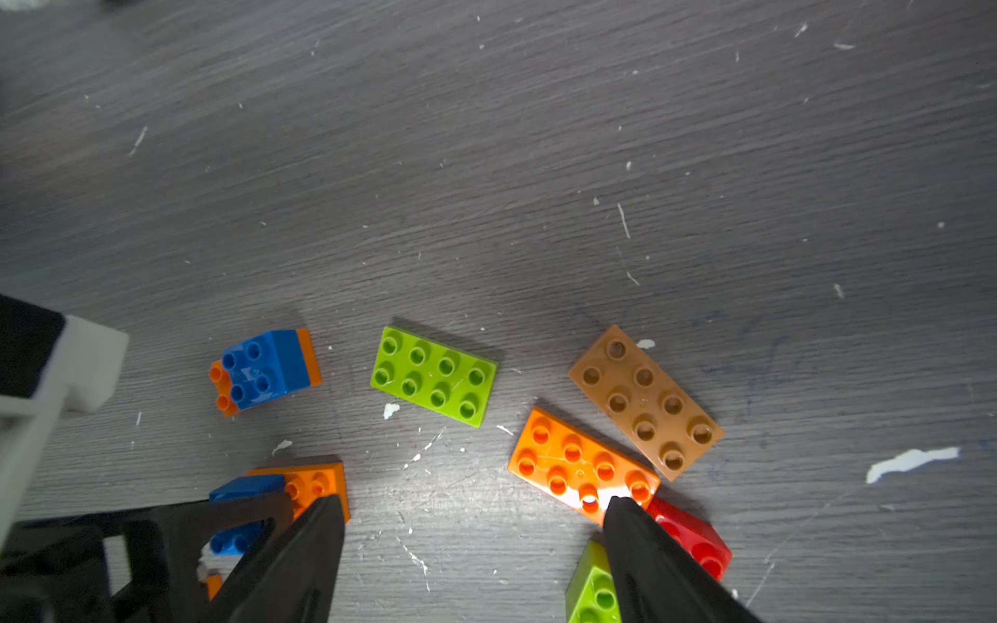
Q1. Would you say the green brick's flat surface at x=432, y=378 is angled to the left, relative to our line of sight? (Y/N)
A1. Y

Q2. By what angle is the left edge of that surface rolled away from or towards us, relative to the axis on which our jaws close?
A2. 12 degrees away

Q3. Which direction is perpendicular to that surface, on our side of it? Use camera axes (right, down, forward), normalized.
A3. [-0.18, 0.00, -0.98]

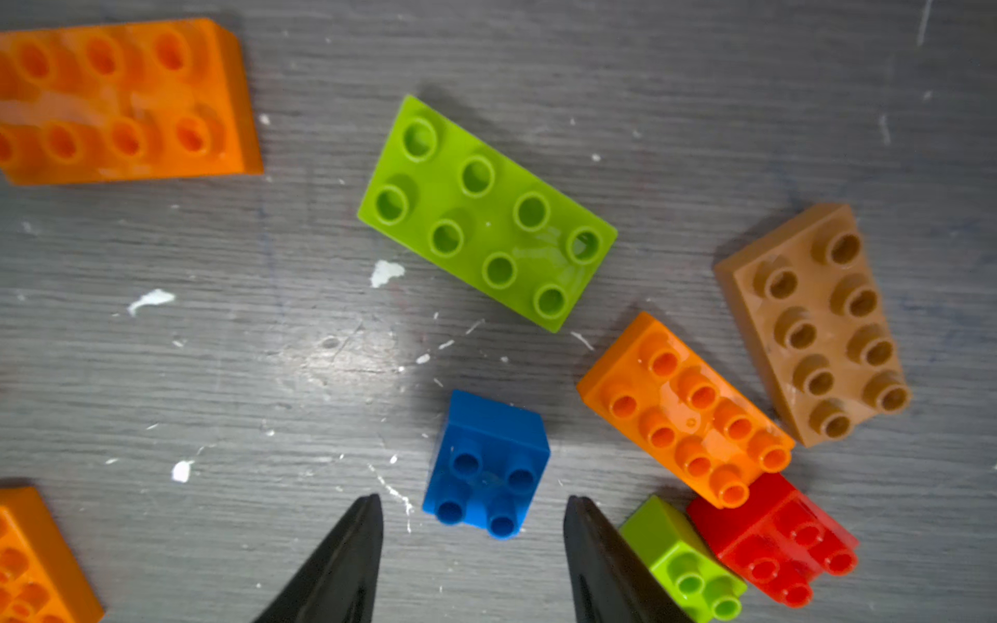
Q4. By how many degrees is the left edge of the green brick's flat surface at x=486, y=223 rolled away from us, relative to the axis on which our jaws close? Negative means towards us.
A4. 1

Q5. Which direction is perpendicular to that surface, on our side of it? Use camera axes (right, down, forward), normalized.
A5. [0.01, 0.27, -0.96]

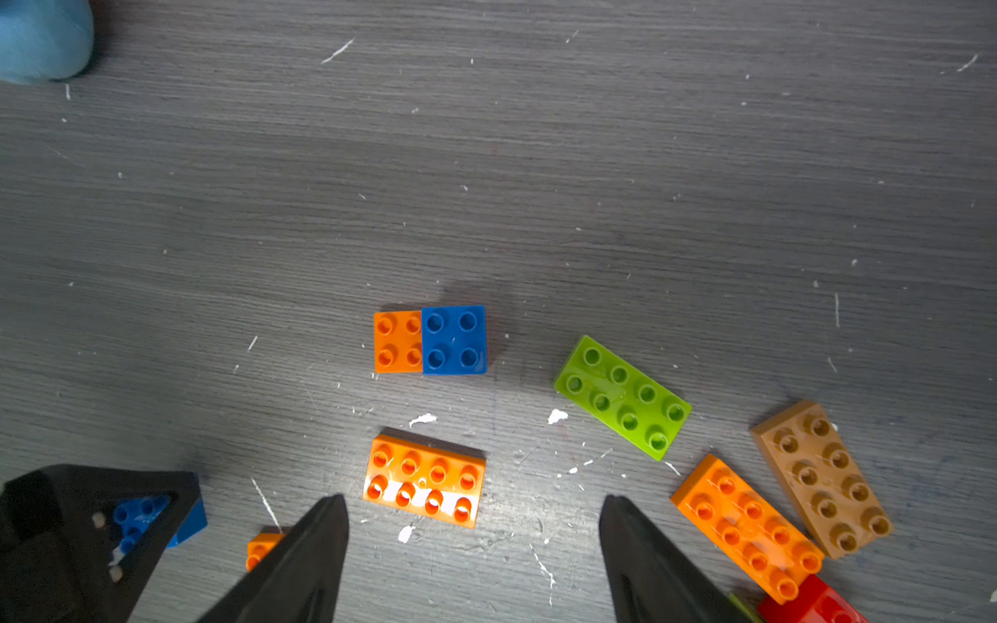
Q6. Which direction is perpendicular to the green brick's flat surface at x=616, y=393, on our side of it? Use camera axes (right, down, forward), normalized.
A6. [-0.06, -0.05, -1.00]

